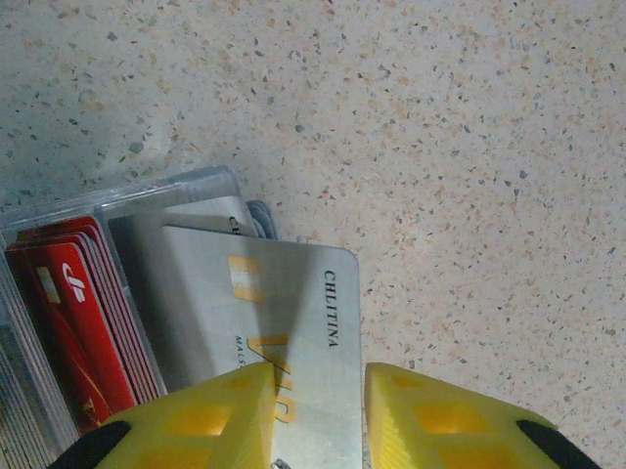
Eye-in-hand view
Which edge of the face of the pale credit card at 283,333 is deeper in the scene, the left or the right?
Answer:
Left.
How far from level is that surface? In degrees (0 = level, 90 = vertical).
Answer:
44°.
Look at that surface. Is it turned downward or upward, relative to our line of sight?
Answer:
Down.
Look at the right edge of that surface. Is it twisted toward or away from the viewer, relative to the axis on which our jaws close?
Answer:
Toward.
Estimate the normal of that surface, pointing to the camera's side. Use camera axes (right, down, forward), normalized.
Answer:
[-0.50, 0.30, -0.81]
